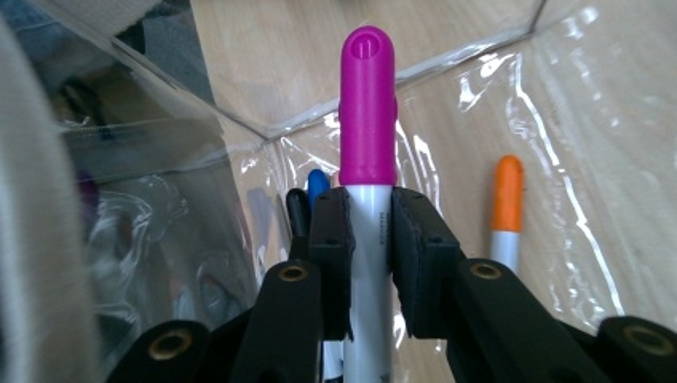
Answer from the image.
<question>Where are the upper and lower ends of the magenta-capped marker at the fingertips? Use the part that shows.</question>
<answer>(373, 26) and (366, 185)</answer>
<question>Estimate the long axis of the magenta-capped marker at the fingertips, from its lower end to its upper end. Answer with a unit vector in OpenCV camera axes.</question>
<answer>(0.04, -1.00, -0.01)</answer>
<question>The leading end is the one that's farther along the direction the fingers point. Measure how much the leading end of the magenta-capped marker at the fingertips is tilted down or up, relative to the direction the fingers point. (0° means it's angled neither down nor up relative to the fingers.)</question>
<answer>73 deg up</answer>
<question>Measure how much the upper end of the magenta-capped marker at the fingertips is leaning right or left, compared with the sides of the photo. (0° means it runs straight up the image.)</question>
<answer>3 deg right</answer>
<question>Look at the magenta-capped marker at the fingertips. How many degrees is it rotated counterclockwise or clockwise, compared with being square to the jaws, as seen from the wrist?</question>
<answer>2 deg clockwise</answer>
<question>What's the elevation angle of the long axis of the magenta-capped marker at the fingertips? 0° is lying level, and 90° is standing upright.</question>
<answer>7 deg</answer>
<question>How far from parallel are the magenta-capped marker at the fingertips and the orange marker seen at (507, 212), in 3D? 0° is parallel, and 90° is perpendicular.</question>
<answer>9 deg</answer>
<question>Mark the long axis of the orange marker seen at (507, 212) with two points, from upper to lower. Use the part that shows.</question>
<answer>(510, 155) and (504, 270)</answer>
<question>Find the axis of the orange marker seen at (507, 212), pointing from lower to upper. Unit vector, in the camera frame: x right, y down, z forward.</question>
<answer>(0.11, -0.98, 0.13)</answer>
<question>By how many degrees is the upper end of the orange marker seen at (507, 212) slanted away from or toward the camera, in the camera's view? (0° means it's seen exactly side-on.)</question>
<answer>7 deg away</answer>
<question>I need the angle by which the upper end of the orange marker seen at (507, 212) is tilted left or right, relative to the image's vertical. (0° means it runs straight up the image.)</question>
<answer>3 deg right</answer>
